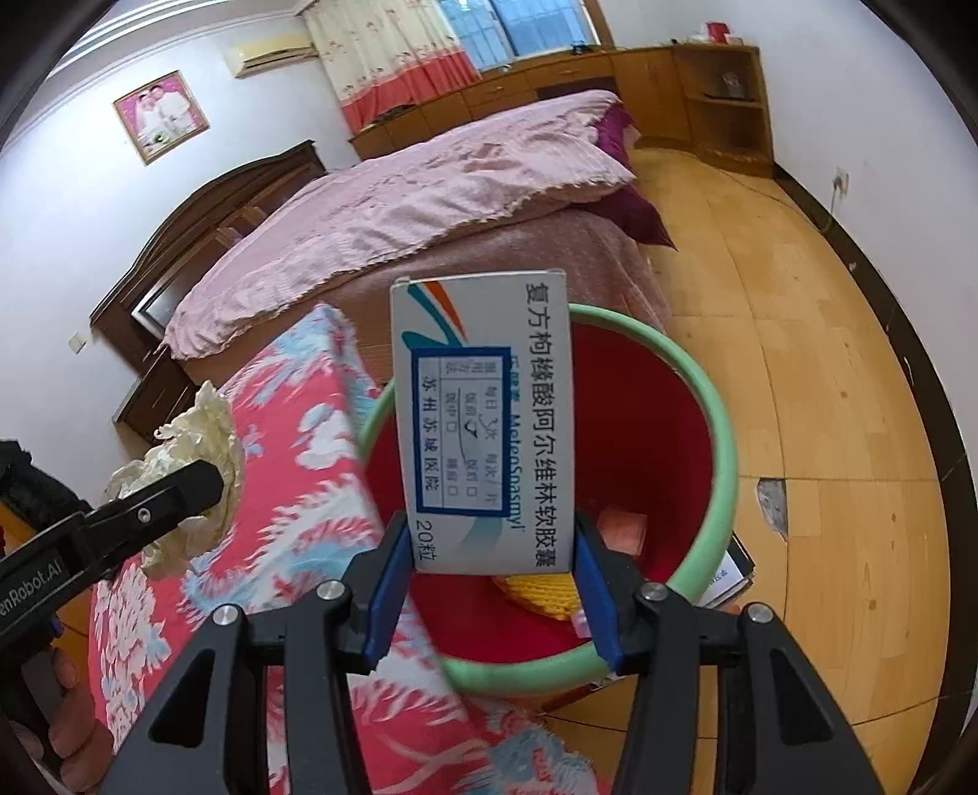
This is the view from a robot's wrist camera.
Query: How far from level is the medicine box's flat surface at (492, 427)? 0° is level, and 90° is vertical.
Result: 46 degrees
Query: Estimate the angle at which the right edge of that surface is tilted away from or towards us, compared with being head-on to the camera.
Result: 5 degrees towards us
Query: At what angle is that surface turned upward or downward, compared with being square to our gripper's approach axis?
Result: 8 degrees upward
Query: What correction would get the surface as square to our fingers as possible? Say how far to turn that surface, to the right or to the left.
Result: turn it 5 degrees to the right
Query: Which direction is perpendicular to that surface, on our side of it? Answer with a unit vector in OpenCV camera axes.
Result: x=-0.09, y=0.05, z=-0.99
